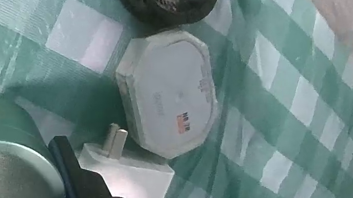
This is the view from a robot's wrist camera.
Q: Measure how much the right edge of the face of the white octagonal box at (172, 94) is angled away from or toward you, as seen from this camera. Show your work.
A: Normal (right, down, forward): x=0.50, y=0.19, z=-0.85
Result: Away by 30 deg.
